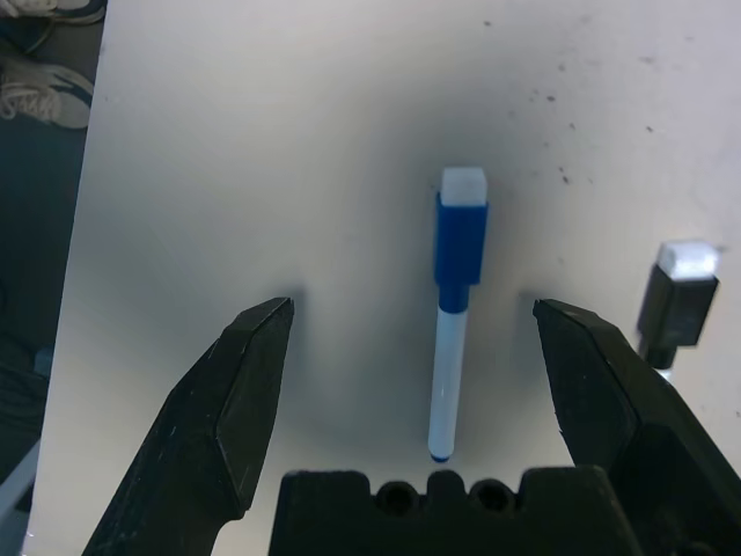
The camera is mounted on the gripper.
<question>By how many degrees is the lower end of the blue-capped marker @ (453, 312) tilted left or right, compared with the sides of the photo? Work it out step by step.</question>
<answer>Ends: lower (438, 461); upper (466, 167)
Result: Left by 5 degrees.</answer>
